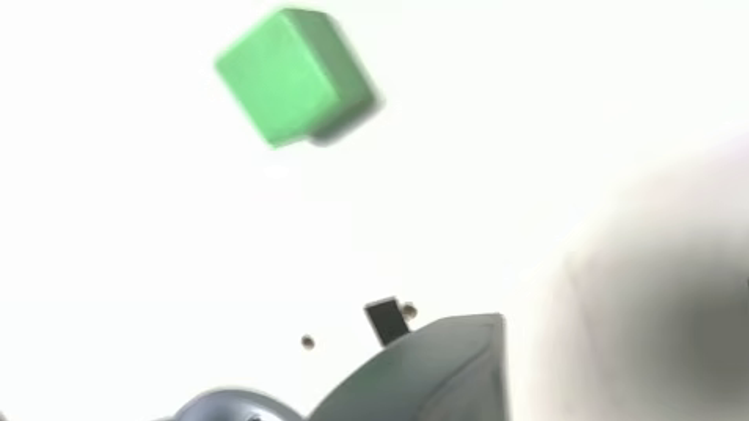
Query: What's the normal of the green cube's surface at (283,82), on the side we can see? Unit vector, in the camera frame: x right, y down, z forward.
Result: x=-0.29, y=0.21, z=-0.93
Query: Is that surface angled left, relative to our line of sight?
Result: yes
